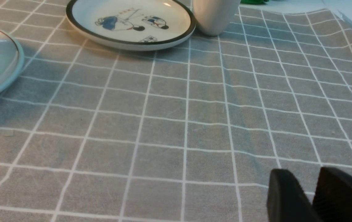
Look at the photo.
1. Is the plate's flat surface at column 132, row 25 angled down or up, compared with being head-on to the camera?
up
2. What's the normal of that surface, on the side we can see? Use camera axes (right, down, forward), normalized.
x=0.10, y=-0.72, z=-0.69
